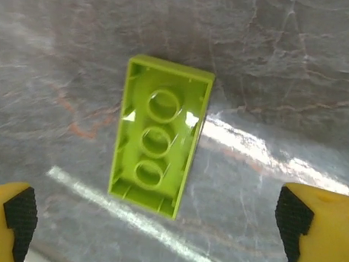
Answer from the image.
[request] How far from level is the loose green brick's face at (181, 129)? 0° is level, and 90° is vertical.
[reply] 4°
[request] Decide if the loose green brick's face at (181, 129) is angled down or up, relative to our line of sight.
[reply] down
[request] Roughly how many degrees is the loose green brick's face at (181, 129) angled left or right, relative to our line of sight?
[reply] 19° left
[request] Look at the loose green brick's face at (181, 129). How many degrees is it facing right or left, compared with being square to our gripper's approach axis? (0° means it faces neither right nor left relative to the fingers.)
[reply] 22° left
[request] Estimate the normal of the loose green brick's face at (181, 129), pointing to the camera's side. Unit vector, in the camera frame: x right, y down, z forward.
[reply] x=-0.32, y=0.42, z=-0.85
